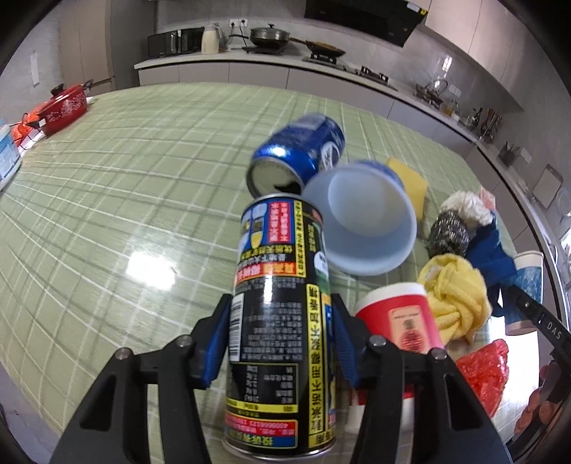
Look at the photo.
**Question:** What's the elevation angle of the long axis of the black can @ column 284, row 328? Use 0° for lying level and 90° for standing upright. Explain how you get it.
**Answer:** Ends: lower column 281, row 459; upper column 284, row 192
Axis, upper to lower (right, down, forward): (0.00, 0.82, -0.57)
Up: (0.15, -0.59, -0.79)
Result: 2 degrees

